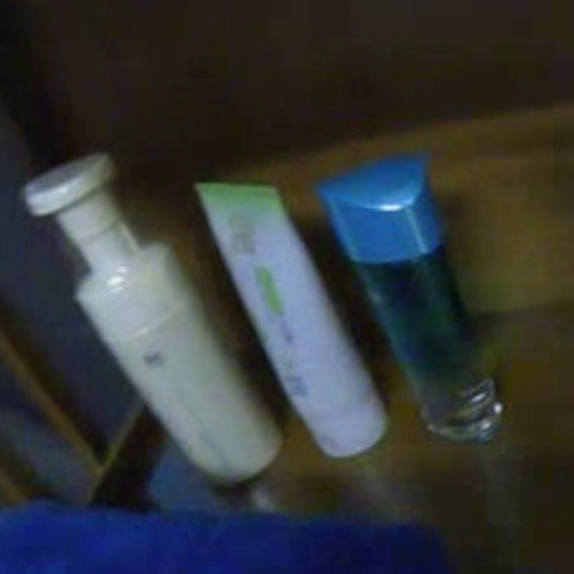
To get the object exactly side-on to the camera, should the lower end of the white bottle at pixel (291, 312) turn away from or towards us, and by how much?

turn it 23° towards us

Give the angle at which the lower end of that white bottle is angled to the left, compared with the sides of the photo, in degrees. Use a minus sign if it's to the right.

-27

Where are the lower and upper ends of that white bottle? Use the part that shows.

(365, 450) and (224, 174)

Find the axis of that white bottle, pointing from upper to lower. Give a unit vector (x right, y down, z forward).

x=0.40, y=0.85, z=0.35

